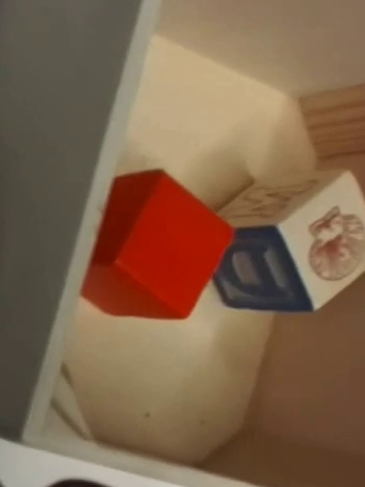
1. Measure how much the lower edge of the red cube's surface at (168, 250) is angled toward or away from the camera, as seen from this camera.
0°.
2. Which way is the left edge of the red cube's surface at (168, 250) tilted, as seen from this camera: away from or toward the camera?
Toward.
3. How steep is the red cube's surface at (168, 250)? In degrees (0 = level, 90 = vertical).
2°.
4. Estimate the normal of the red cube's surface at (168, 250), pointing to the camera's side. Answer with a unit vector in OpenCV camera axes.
[0.68, -0.01, -0.73]
